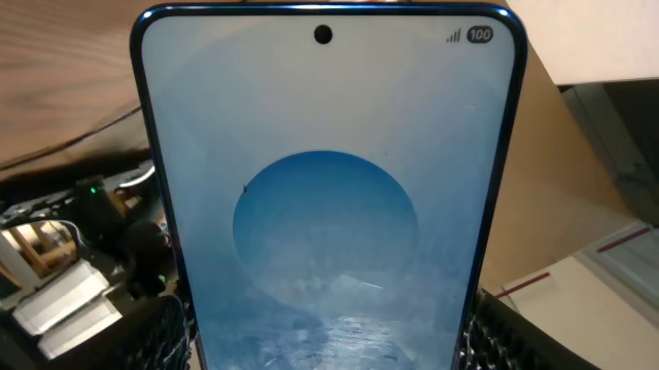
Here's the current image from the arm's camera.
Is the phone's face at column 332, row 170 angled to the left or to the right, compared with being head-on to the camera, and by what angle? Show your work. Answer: Normal (right, down, forward): x=-0.02, y=0.37, z=-0.93
Result: 1° to the left
